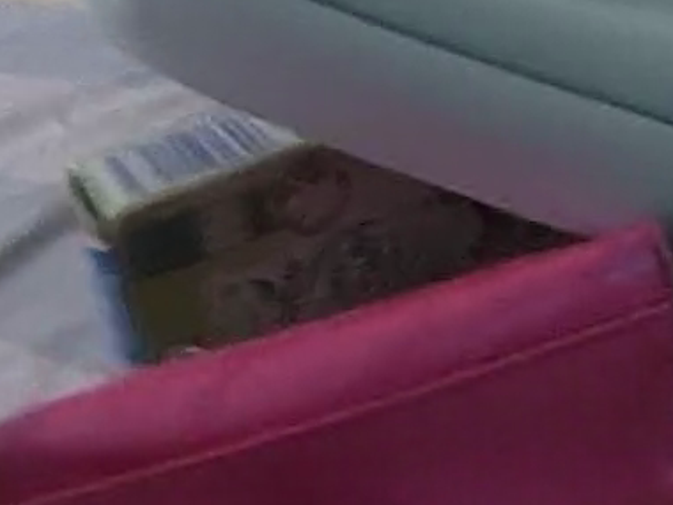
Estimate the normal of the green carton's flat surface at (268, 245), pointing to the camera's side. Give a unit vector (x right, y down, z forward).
x=0.36, y=0.35, z=-0.86
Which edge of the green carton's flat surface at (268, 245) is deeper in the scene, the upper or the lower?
lower
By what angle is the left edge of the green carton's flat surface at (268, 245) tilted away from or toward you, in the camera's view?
toward by 20°
